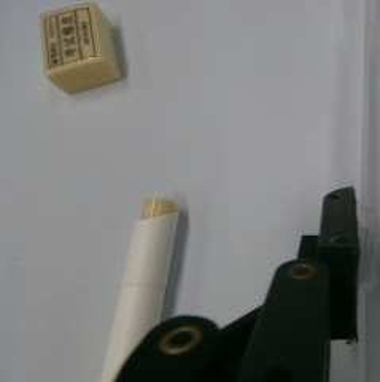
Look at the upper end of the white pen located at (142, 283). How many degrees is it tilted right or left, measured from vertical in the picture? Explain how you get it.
Ends: upper (163, 199); lower (117, 381)
Result: Right by 14 degrees

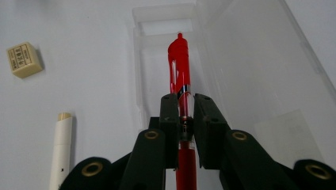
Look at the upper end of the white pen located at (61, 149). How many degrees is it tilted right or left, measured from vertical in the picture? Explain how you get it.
Ends: upper (66, 112); lower (57, 189)
Result: Right by 7 degrees

